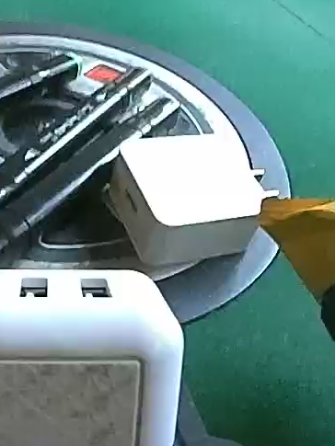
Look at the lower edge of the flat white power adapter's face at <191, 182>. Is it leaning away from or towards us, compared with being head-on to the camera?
towards
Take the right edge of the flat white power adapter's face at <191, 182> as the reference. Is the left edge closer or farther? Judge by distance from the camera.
closer
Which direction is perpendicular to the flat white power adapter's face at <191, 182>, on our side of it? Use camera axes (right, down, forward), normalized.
(0.29, -0.65, -0.70)
